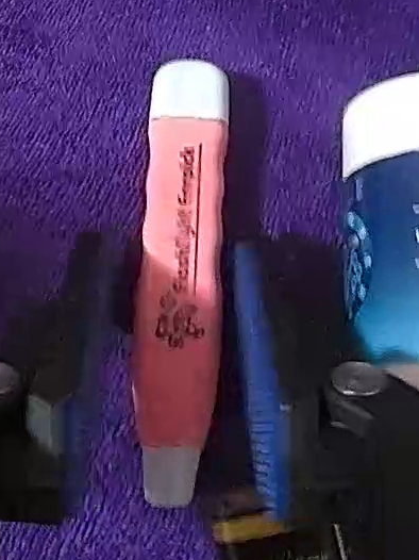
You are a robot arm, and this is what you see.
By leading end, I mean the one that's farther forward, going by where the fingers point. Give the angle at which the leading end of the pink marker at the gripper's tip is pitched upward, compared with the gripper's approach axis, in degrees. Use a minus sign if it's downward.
49
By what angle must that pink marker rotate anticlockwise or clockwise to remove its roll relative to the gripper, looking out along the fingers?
turn it 5 degrees anticlockwise
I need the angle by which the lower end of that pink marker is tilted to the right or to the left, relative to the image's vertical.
3 degrees left
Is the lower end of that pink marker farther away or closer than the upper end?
closer
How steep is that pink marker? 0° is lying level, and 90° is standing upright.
2 degrees
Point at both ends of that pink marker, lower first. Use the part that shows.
<166, 506> and <193, 60>
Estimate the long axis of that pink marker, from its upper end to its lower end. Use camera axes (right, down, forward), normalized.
[-0.04, 0.99, -0.16]
